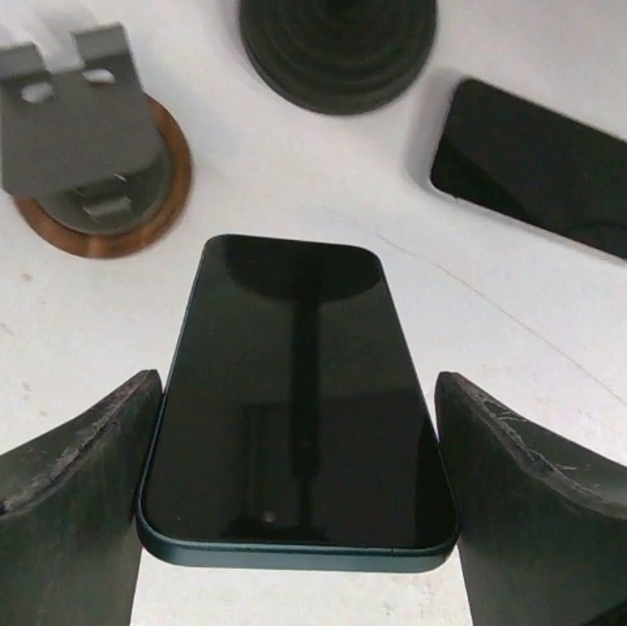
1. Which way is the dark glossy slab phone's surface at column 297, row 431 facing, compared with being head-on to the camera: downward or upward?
up
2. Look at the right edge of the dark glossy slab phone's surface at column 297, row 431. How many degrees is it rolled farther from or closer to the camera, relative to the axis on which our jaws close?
farther by 7 degrees
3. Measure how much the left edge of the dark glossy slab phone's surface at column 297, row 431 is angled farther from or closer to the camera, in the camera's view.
closer by 8 degrees
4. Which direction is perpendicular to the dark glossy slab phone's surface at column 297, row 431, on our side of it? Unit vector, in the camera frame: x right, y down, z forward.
[0.12, -0.81, -0.57]
